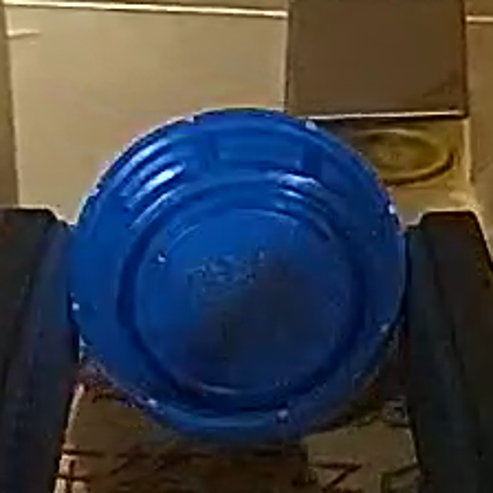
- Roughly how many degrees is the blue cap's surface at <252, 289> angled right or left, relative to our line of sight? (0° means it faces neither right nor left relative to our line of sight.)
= left by 7 deg
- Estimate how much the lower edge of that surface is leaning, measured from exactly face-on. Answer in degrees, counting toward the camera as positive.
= 4
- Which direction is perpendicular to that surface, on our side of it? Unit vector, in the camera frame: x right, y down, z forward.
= x=-0.12, y=-0.09, z=-0.99
